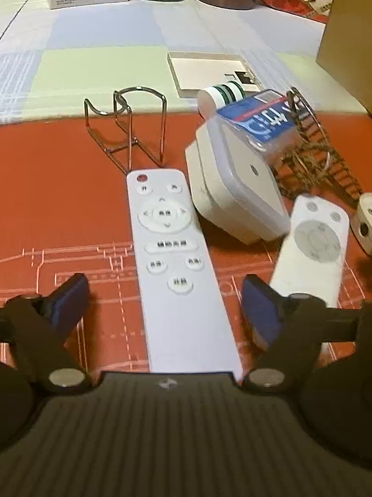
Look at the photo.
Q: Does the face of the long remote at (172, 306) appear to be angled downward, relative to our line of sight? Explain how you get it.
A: Normal (right, down, forward): x=0.11, y=-0.62, z=-0.78
Result: no
